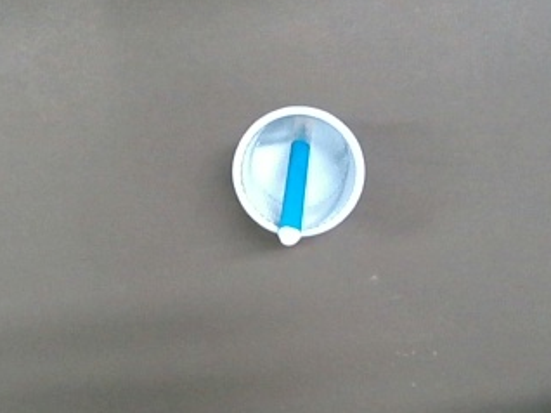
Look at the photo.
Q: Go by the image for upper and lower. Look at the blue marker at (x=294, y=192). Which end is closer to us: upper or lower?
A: Lower.
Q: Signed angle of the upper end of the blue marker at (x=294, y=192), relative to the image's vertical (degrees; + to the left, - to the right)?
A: -7
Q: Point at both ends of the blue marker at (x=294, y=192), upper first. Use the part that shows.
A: (x=301, y=139) and (x=288, y=245)
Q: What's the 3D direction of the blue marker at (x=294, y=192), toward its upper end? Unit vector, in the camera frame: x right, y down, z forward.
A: [0.11, -0.72, 0.68]
